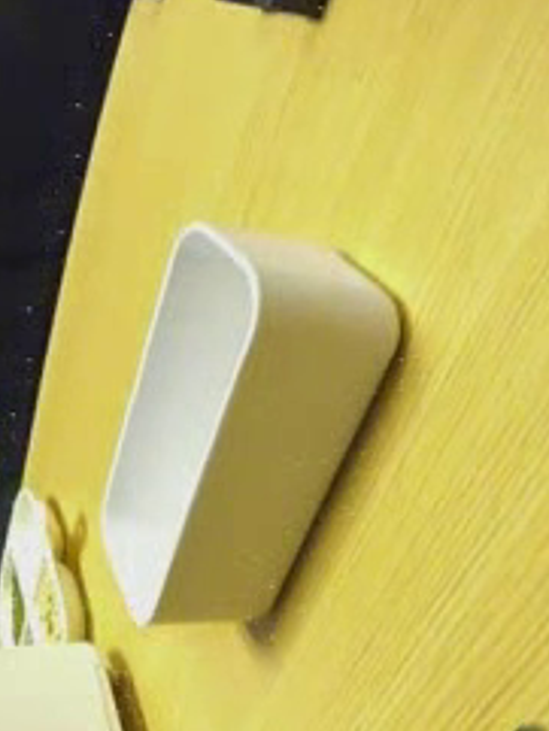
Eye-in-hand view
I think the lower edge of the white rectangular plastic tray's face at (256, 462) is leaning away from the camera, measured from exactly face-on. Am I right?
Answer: Yes.
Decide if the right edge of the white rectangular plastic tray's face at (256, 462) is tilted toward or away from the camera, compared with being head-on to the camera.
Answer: Away.
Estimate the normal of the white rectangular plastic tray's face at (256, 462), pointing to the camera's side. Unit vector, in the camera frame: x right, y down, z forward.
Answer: (0.29, 0.45, -0.84)
